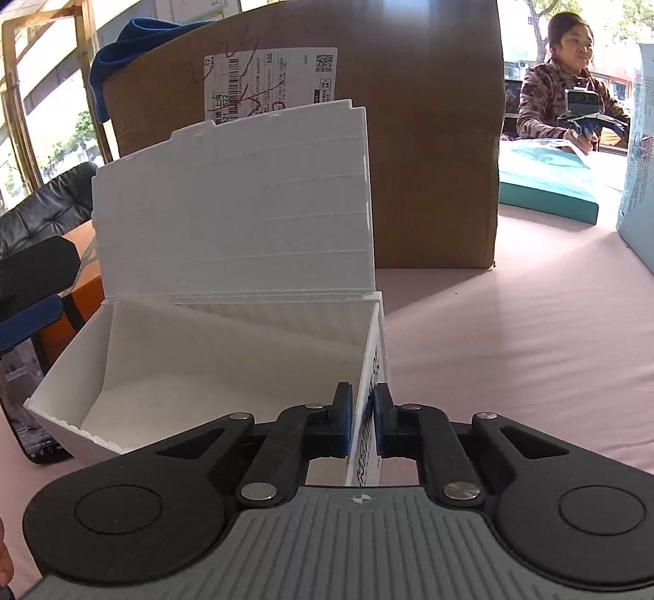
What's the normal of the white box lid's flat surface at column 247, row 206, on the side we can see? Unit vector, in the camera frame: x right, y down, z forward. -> [-0.28, 0.29, -0.92]
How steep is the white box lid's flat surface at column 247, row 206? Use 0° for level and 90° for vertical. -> 68 degrees
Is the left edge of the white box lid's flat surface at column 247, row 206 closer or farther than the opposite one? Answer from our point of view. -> farther
